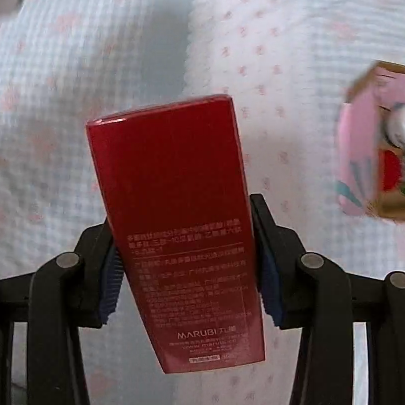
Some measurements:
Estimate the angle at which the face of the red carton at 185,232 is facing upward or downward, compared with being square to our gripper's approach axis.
10 degrees up
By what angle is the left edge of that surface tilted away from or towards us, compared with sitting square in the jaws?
2 degrees away
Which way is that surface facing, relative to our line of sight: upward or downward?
down
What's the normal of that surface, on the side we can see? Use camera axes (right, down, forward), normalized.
(0.01, 0.33, -0.94)
